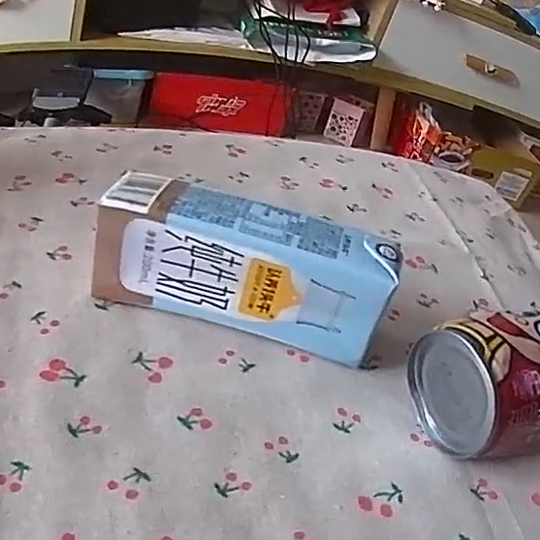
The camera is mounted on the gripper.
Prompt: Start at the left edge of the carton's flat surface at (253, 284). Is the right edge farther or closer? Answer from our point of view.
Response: Closer

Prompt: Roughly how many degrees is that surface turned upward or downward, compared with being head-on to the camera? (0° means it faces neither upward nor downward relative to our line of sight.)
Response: 32 degrees downward

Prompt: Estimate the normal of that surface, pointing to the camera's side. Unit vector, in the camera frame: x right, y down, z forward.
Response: (-0.19, 0.50, -0.85)

